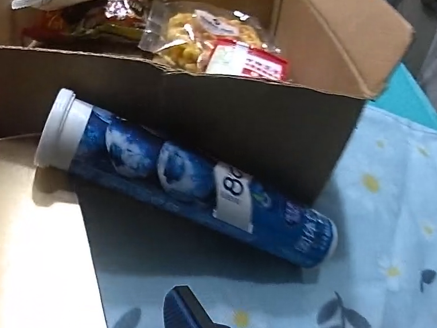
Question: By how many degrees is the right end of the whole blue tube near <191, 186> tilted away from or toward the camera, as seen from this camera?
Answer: 25 degrees away from the camera

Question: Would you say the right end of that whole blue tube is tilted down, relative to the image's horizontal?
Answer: yes

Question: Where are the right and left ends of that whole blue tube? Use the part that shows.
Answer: <331, 255> and <45, 125>

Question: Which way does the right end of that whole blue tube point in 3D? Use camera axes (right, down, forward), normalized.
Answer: x=0.84, y=0.39, z=0.38

